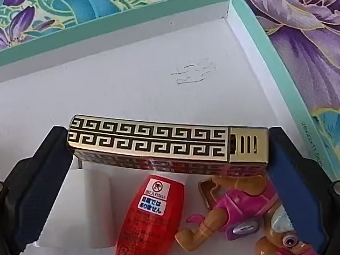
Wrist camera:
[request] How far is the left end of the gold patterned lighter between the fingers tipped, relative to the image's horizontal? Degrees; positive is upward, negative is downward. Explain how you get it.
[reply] Ends: left <67, 134>; right <268, 154>
Result: 5
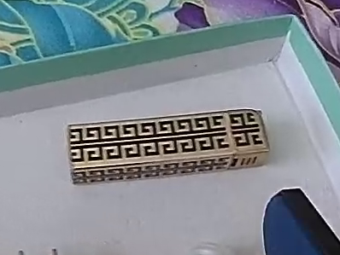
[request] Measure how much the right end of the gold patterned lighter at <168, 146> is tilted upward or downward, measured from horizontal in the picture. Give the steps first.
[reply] Ends: right <266, 131>; left <69, 158>
Result: up by 8°
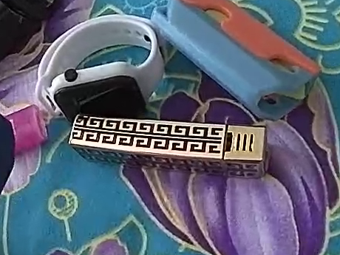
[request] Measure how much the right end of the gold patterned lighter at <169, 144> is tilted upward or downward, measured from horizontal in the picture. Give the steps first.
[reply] Ends: right <269, 152>; left <69, 131>
Result: down by 6°
